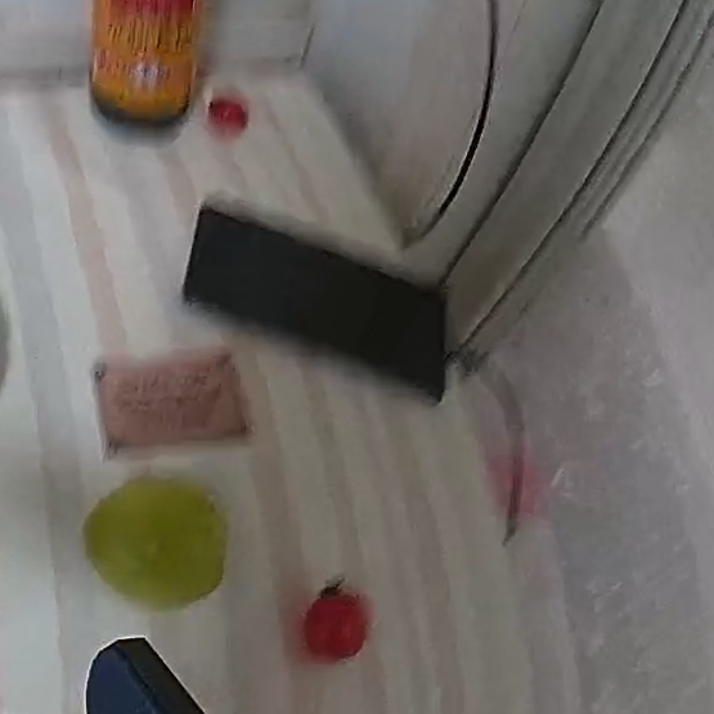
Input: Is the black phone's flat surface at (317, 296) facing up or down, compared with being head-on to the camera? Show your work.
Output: Normal (right, down, forward): x=0.40, y=-0.48, z=-0.78
Result: up
